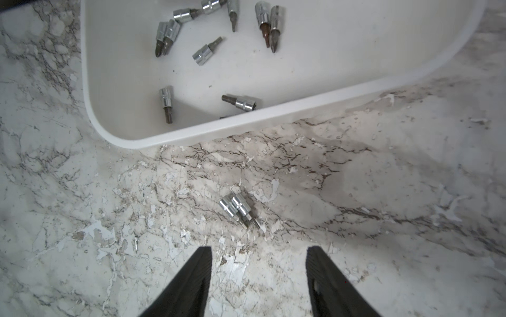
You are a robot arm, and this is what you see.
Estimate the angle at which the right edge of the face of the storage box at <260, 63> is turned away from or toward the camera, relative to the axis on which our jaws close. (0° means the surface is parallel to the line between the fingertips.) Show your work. Normal (right, down, forward): (-0.23, -0.08, -0.97)
Line between the fingertips: (1.00, 0.01, -0.01)
Result: Toward by 13°.
